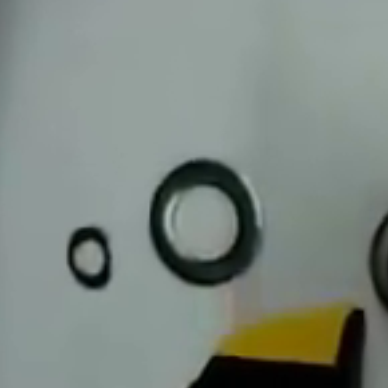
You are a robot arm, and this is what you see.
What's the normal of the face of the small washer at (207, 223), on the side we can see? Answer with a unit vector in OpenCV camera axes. [-0.43, -0.09, -0.90]
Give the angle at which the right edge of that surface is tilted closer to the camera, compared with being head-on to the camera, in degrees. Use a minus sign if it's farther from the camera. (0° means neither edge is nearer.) 24
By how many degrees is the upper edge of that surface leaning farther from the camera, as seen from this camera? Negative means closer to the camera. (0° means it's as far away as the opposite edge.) 3
